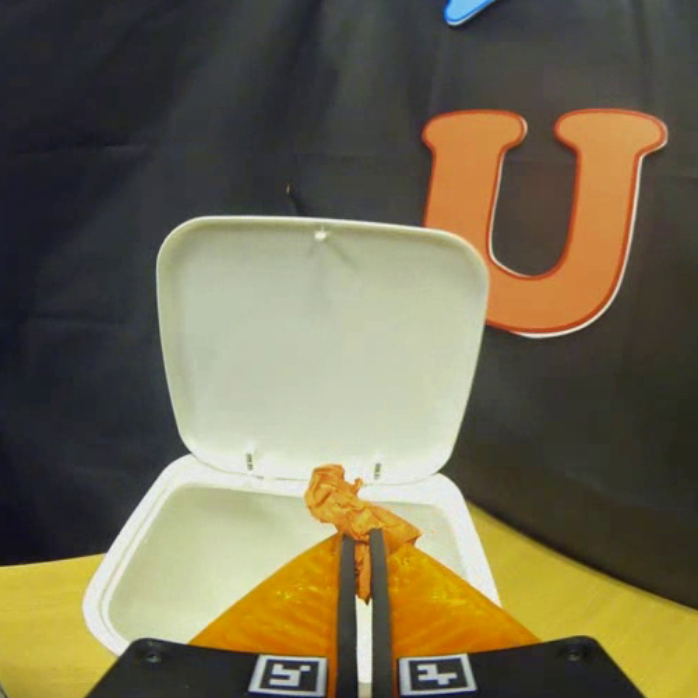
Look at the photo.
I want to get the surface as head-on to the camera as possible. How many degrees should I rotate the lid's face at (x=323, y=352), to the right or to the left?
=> turn it 3° right
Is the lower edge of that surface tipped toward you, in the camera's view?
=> no
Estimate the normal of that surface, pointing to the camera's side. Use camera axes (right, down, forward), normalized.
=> (0.01, 0.41, -0.91)
